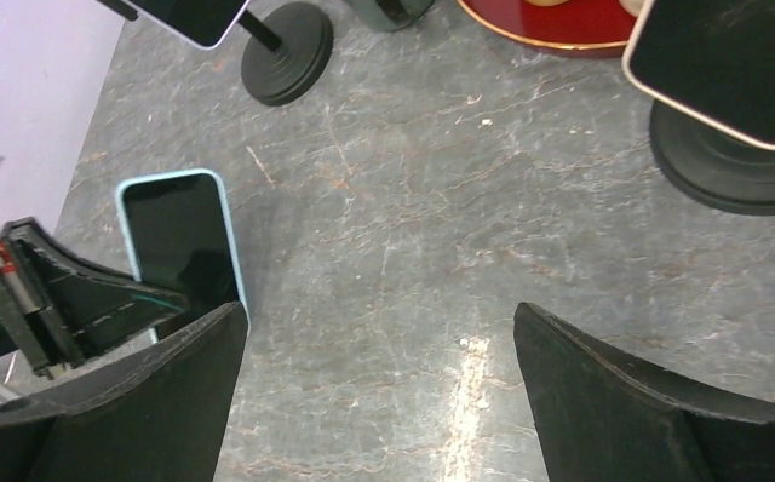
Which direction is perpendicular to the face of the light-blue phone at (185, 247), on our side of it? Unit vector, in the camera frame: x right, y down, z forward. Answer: [0.56, 0.22, -0.80]
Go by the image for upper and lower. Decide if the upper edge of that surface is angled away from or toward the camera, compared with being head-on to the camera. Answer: toward
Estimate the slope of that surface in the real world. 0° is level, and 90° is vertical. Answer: 70 degrees
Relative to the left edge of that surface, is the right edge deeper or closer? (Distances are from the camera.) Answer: deeper
